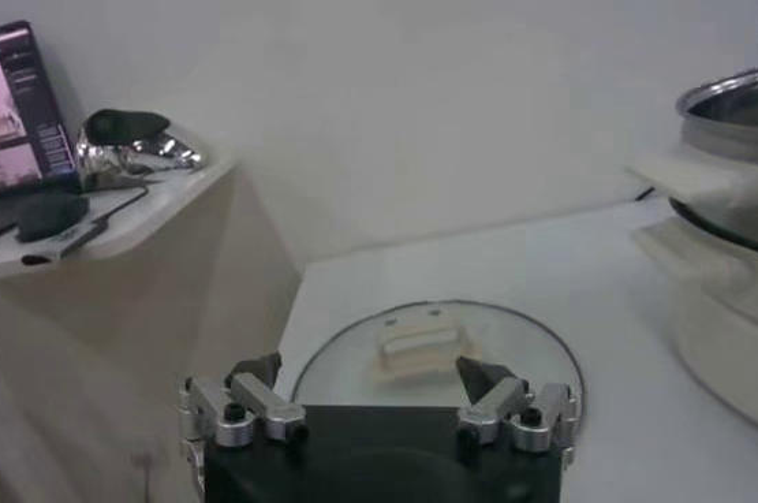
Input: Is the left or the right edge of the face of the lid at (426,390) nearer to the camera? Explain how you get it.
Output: Normal (right, down, forward): (-0.19, -0.88, -0.44)
Result: right
